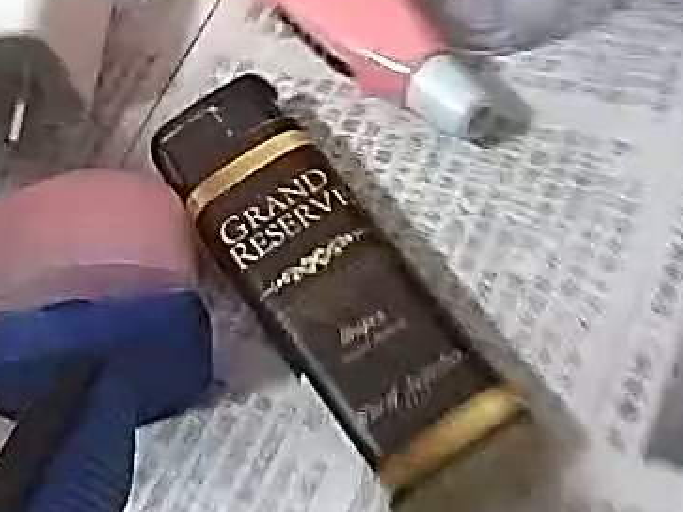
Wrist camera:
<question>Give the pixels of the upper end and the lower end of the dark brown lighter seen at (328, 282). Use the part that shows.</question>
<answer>(197, 100) and (463, 461)</answer>
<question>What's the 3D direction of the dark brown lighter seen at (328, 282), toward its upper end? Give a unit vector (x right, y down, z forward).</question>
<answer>[-0.51, -0.67, 0.54]</answer>
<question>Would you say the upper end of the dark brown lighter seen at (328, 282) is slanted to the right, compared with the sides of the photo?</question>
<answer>Nope</answer>
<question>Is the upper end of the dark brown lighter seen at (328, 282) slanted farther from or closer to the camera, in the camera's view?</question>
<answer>Farther</answer>
